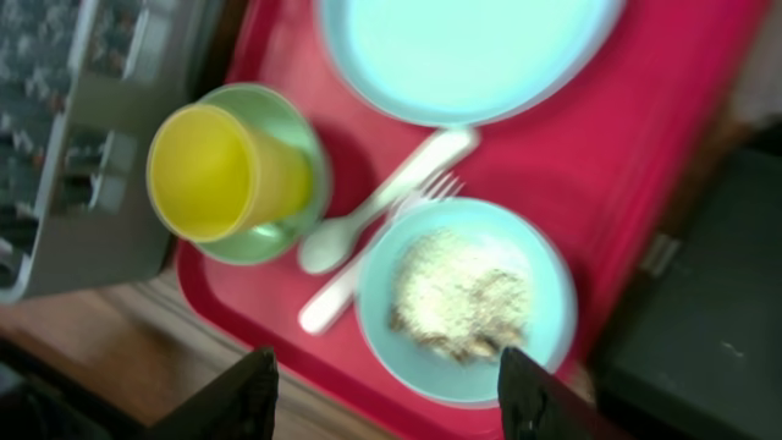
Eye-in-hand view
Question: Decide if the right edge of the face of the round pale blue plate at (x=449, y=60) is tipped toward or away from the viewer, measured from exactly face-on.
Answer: Toward the viewer

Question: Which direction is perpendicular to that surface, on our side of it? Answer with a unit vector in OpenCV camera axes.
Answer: [-0.29, 0.03, -0.96]

